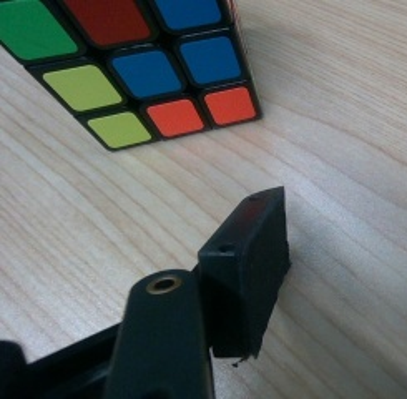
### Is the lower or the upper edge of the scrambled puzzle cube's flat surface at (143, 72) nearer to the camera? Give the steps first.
Normal (right, down, forward): [0.05, 0.82, -0.57]
Result: Upper

